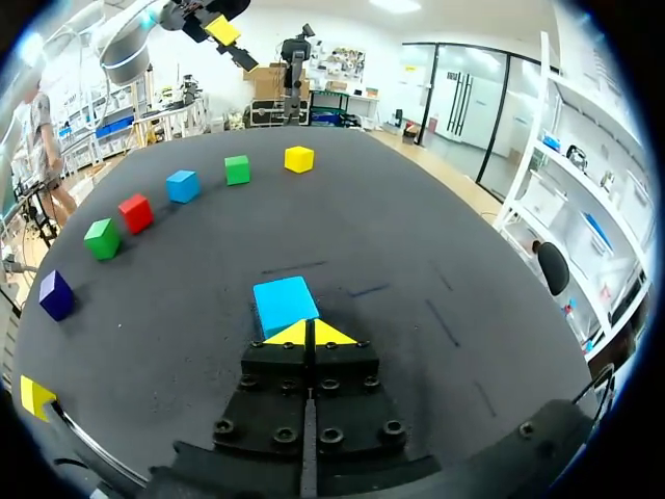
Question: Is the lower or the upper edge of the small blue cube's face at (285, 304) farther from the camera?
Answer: upper

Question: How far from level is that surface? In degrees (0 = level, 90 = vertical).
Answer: 2 degrees

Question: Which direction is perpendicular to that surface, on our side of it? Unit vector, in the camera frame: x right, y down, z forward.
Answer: [0.11, -0.71, -0.70]

